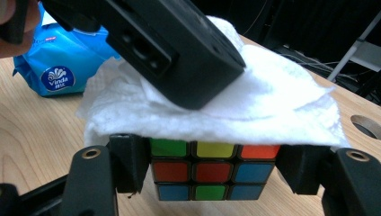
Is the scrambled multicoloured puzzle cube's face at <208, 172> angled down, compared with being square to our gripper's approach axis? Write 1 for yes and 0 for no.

1

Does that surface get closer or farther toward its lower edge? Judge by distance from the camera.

farther

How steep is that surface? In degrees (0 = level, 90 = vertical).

82 deg

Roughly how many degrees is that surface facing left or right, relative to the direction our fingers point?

1 deg right

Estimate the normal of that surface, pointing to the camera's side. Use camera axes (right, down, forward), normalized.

x=0.02, y=0.57, z=-0.82

